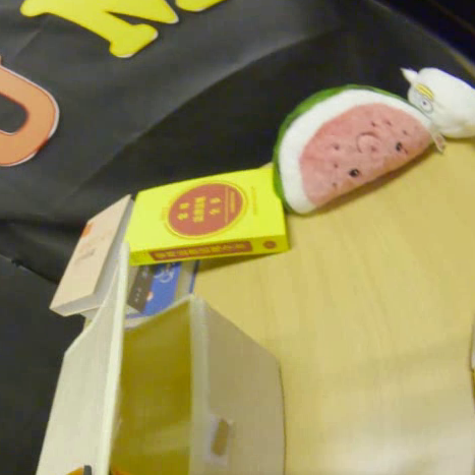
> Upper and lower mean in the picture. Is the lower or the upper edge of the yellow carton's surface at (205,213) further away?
The upper edge
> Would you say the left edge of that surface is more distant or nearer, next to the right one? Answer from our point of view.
More distant
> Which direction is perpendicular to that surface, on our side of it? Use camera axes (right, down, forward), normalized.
[-0.23, -0.57, -0.79]
